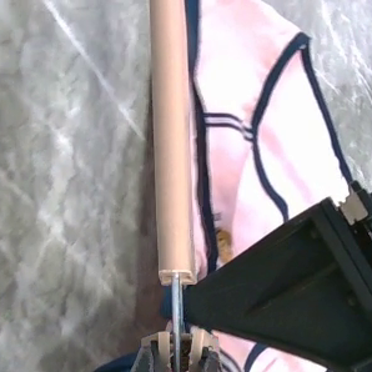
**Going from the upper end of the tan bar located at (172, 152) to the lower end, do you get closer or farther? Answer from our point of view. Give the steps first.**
Ends: lower (176, 284); upper (168, 0)
Axis, upper to lower (right, down, forward): x=0.03, y=0.98, z=-0.21
Result: closer

